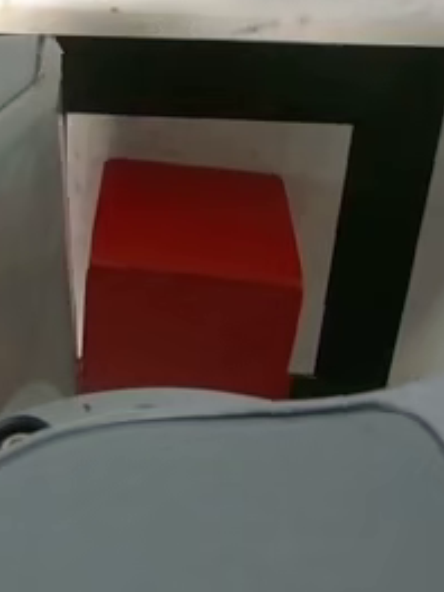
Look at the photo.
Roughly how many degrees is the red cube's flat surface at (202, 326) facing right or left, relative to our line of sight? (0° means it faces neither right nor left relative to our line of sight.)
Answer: right by 2°
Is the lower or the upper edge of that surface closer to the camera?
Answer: upper
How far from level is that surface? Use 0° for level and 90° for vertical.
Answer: 3°
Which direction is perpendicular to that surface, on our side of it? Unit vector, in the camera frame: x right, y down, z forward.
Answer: (0.05, 0.57, -0.82)
